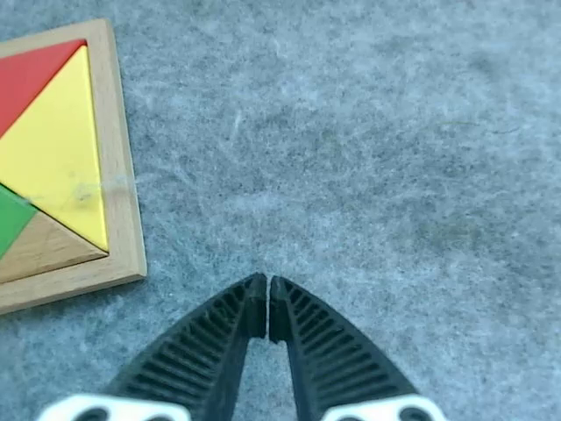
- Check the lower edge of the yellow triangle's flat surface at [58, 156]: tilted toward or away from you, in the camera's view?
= Toward me.
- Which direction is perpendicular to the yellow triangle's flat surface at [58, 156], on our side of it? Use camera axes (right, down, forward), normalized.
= x=-0.06, y=-0.29, z=-0.95
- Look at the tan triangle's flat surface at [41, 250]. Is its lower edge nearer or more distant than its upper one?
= Nearer.
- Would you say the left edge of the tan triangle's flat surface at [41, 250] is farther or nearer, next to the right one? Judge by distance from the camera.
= Farther.
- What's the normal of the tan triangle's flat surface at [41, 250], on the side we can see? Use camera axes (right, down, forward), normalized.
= x=-0.09, y=-0.27, z=-0.96
